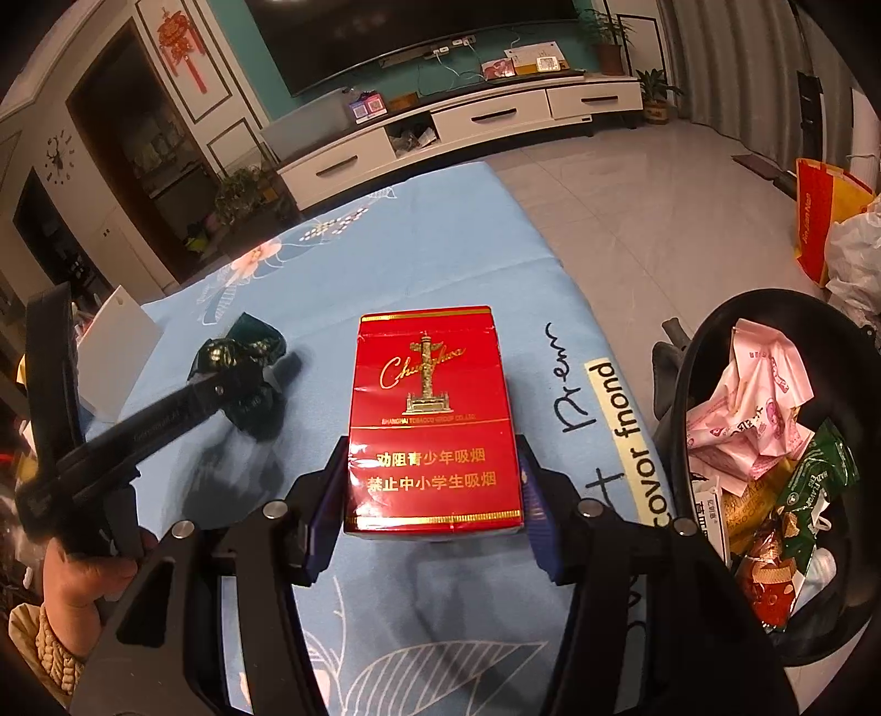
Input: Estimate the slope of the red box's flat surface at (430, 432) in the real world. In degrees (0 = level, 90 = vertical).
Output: 15 degrees.
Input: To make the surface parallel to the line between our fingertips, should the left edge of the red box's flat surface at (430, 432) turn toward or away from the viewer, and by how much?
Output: Turn it 4 degrees toward the viewer.
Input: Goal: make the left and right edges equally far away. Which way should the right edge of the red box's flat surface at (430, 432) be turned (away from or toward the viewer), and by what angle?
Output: Turn it 5 degrees away from the viewer.
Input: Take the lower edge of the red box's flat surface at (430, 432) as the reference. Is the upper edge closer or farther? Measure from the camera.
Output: Farther.
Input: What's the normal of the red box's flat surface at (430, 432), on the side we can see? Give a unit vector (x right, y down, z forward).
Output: [-0.05, -0.57, -0.82]
